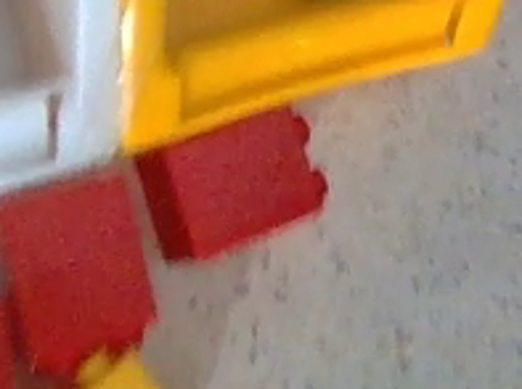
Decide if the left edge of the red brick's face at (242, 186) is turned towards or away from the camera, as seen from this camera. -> towards
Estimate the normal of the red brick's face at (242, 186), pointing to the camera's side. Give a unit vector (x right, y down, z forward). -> x=0.37, y=-0.04, z=-0.93
